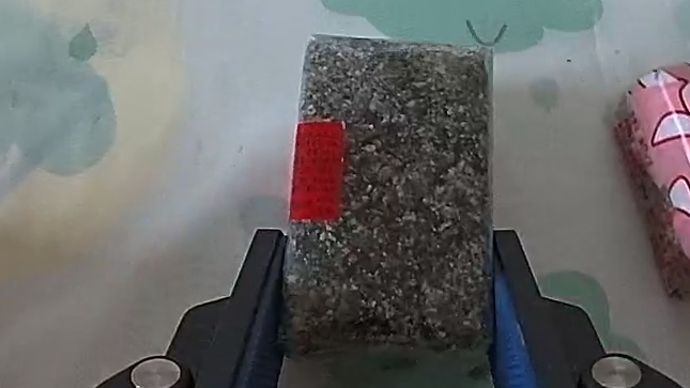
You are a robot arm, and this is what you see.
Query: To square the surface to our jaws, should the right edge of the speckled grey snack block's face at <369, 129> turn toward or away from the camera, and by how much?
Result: turn it toward the camera by 4°
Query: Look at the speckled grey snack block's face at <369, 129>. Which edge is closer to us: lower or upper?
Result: the lower edge
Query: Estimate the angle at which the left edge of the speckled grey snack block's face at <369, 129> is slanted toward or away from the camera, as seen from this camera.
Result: toward the camera by 4°
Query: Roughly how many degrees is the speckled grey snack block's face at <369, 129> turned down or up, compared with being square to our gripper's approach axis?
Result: up by 43°
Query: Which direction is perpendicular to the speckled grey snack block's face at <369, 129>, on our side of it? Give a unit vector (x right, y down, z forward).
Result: x=0.03, y=-0.30, z=-0.95
